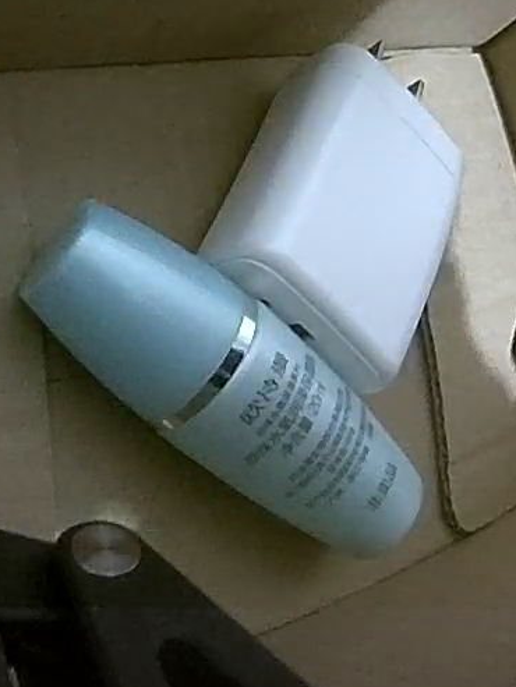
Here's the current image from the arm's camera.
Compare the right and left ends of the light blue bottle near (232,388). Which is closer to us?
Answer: The left end.
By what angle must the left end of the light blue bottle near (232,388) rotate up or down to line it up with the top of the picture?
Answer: Turn it 40° down.
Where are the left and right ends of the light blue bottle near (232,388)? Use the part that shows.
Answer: (50,241) and (404,536)
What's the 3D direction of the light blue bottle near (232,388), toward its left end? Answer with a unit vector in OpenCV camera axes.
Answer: x=-0.71, y=-0.57, z=-0.42
